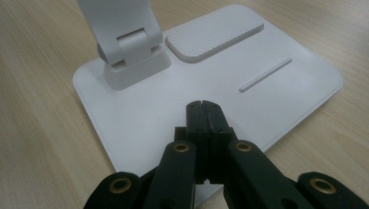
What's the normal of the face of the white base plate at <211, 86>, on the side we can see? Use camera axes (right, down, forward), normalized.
[0.03, -0.51, -0.86]
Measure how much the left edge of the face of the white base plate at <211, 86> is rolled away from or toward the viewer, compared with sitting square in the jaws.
1 degree toward the viewer.
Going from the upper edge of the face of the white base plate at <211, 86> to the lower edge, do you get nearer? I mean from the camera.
Yep.
